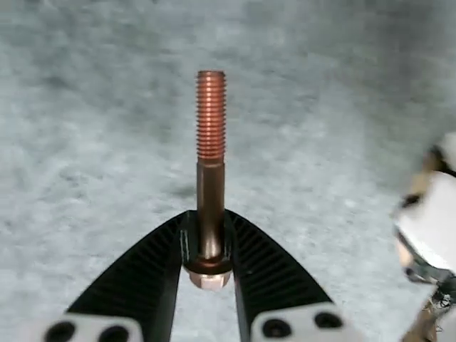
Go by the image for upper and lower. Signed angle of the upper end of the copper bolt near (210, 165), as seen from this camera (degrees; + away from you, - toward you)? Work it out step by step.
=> Ends: upper (210, 70); lower (211, 259)
Axis, lower to upper (right, down, forward): [0.00, -0.97, -0.23]
Result: -13
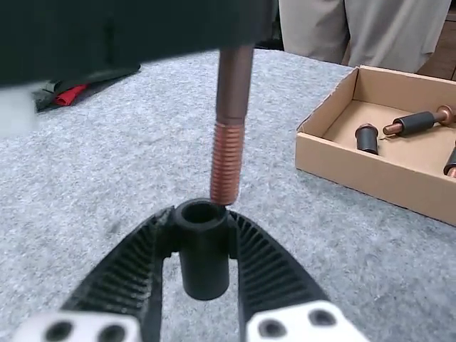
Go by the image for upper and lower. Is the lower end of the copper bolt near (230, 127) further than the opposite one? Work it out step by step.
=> Ends: lower (223, 205); upper (237, 44)
Axis, upper to lower (right, down, forward): [-0.08, 0.91, 0.40]
Result: Yep
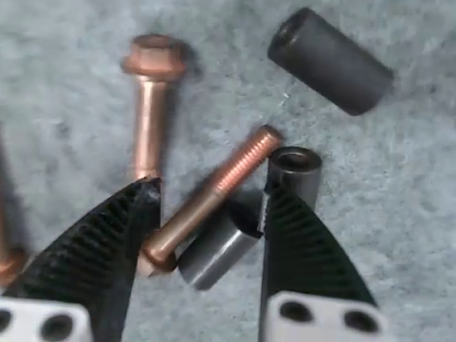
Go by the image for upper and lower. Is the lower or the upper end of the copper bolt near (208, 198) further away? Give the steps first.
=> Ends: upper (275, 129); lower (138, 269)
Axis, lower to upper (right, down, forward): [0.67, -0.68, -0.30]
Result: Lower
